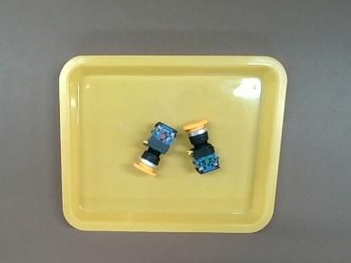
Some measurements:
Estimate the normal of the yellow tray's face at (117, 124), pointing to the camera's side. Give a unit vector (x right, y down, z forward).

[0.12, 0.01, -0.99]

